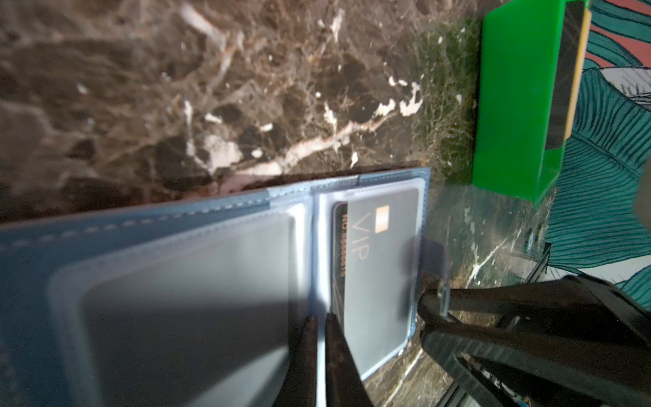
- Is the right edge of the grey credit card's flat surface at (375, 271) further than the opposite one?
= yes
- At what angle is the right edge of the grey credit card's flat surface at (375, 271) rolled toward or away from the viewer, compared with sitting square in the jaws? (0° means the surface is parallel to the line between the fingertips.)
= 35 degrees away
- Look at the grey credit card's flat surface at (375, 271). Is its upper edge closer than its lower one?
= yes
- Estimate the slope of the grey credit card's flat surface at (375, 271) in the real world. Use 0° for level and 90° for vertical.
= 1 degree
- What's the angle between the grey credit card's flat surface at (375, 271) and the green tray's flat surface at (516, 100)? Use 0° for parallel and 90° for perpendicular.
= 77 degrees
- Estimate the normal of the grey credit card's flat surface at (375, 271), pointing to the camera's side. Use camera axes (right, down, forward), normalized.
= [0.61, 0.19, -0.77]
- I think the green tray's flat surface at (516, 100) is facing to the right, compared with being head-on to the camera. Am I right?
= no
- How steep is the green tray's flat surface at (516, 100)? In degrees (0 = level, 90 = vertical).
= 76 degrees
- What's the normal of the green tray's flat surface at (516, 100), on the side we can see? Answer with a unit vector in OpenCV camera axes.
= [-0.90, 0.23, -0.37]
